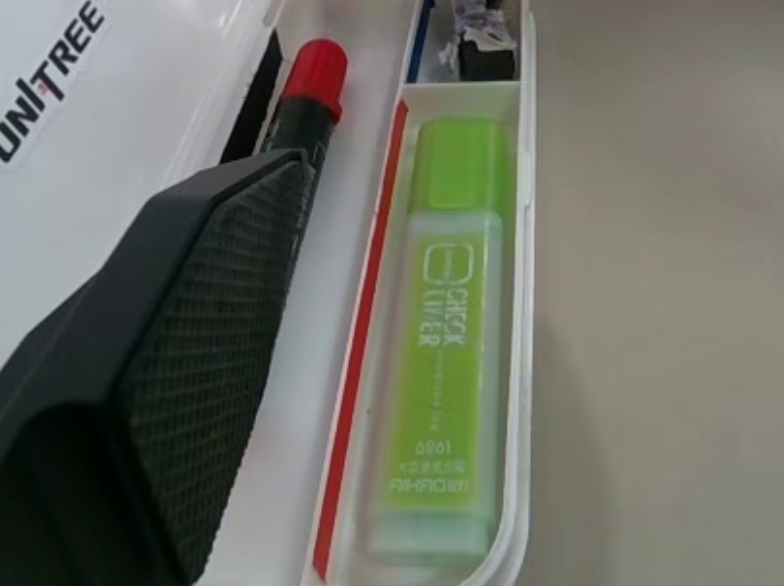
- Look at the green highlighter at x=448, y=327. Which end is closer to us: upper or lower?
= The lower end
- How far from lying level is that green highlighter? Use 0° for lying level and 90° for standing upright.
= 3°
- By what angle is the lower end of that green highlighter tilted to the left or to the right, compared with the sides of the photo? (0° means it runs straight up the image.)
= 3° to the left
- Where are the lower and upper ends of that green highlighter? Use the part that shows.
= x=437, y=567 and x=458, y=117
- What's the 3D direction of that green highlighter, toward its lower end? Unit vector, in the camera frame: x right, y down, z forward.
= [-0.08, 0.87, -0.48]
